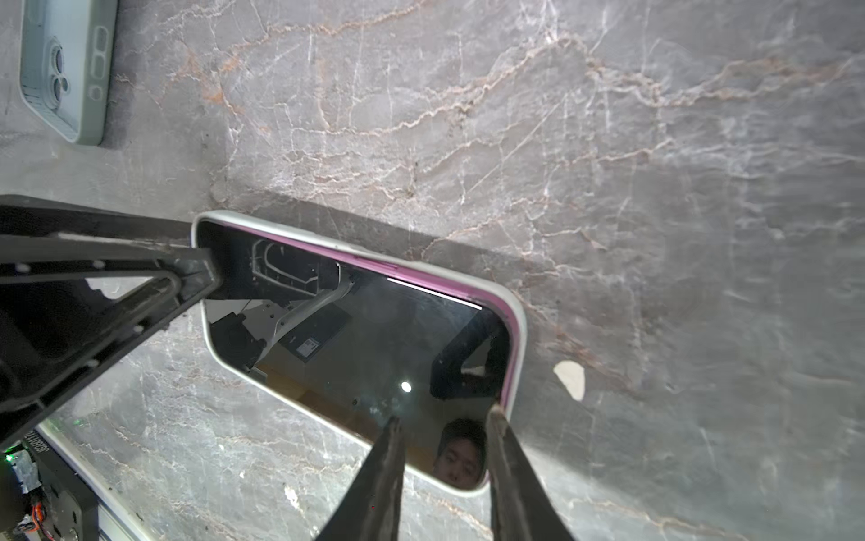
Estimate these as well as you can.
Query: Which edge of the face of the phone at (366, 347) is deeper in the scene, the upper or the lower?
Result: The lower edge.
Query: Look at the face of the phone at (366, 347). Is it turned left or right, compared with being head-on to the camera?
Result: Left.
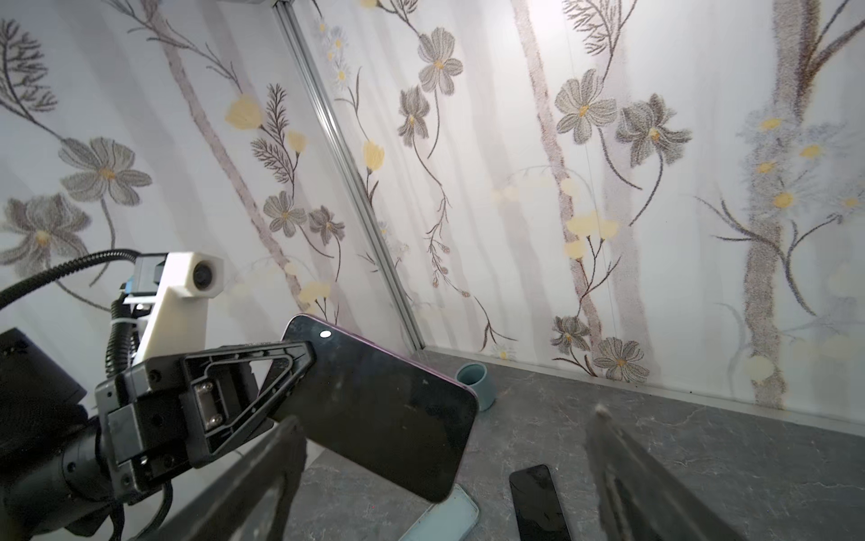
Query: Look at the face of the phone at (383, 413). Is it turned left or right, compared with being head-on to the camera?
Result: Left.
